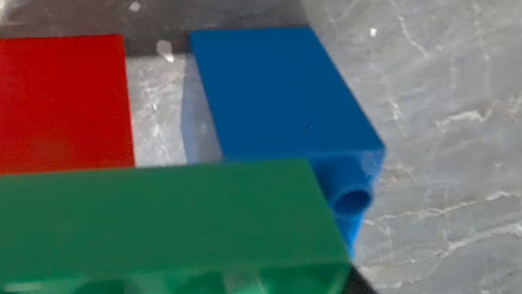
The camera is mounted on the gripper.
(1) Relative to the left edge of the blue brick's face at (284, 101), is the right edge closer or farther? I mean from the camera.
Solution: Farther.
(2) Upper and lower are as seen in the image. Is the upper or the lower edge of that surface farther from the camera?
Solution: The upper edge.
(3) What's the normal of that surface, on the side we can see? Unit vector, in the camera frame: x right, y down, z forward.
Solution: x=0.18, y=-0.61, z=-0.77
